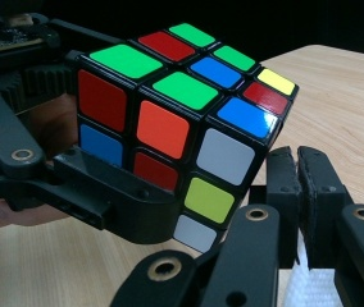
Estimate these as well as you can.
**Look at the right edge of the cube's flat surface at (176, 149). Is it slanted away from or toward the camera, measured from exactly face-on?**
toward the camera

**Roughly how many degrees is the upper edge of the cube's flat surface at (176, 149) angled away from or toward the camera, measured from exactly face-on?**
toward the camera by 29 degrees

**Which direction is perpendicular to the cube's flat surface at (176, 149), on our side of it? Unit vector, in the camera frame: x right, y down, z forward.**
x=-0.33, y=0.47, z=-0.81

